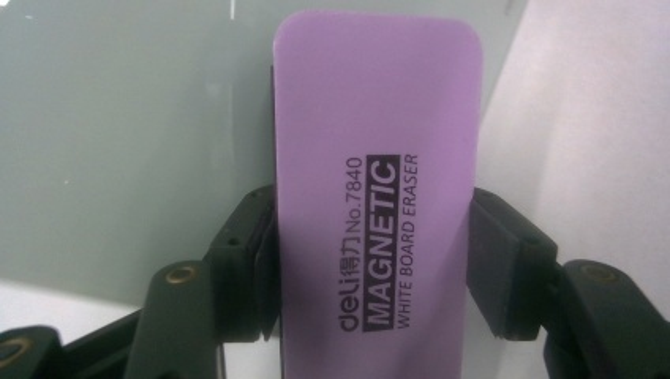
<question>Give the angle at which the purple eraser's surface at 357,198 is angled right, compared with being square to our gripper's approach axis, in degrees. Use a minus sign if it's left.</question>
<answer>7</answer>
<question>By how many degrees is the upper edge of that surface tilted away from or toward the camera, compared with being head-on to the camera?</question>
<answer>6° toward</answer>
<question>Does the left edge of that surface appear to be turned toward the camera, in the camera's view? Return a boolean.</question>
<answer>True</answer>
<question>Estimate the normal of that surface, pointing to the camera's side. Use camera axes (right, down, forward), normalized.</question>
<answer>x=0.12, y=0.08, z=-0.99</answer>
